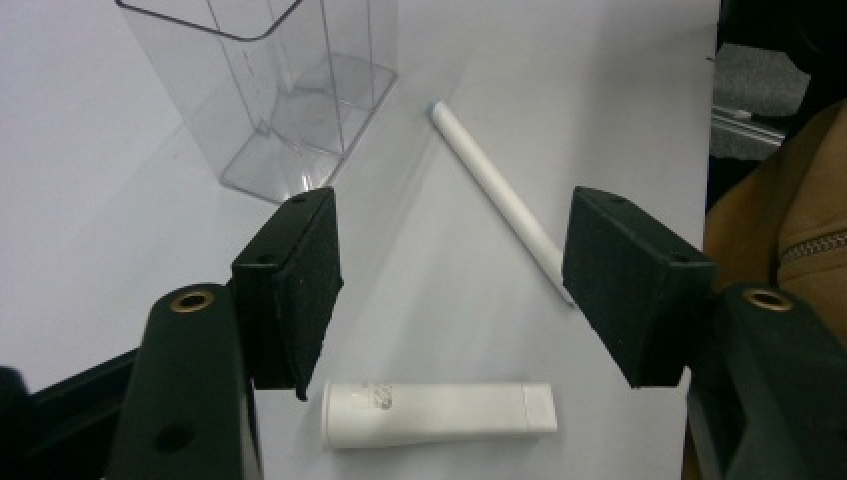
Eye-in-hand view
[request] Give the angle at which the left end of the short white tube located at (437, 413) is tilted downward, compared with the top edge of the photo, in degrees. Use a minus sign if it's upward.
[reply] 2
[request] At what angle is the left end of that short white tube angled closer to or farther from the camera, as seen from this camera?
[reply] 7 deg closer to the camera.
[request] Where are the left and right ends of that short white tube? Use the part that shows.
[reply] (321, 416) and (555, 410)
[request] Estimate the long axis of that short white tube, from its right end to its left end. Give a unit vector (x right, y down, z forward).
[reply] x=-1.00, y=-0.01, z=-0.09
